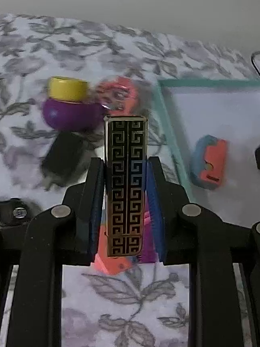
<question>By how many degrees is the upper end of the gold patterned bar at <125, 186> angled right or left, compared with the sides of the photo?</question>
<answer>0°</answer>
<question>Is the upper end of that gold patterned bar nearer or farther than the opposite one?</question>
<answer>nearer</answer>
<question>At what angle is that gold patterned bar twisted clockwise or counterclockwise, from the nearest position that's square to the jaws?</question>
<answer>0°</answer>
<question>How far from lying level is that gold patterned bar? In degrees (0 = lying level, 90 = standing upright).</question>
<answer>40°</answer>
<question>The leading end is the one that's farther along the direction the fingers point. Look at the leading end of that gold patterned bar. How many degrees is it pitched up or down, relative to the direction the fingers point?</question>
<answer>75° up</answer>
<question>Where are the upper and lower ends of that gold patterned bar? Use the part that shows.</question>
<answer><125, 116> and <125, 256></answer>
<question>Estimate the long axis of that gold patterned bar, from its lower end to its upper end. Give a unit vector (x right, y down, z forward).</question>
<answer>[0.00, -0.96, -0.30]</answer>
